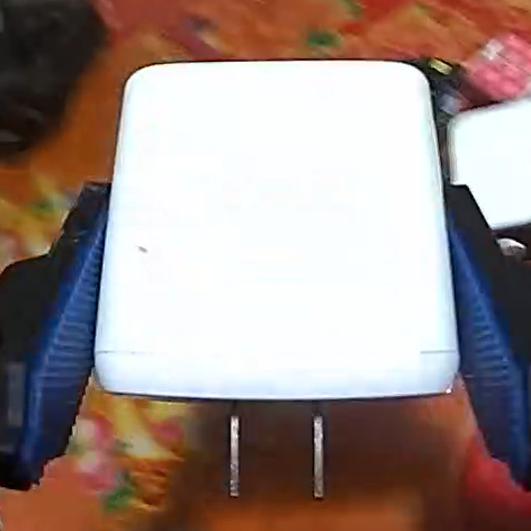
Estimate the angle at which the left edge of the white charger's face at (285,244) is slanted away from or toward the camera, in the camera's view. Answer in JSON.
{"direction": "away", "degrees": 2}
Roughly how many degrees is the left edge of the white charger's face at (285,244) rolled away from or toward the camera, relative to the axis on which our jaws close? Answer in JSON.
{"direction": "away", "degrees": 3}
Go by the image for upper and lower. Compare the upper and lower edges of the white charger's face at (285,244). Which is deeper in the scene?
Upper.
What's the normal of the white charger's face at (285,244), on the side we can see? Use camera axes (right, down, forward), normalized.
x=-0.06, y=-0.31, z=-0.95
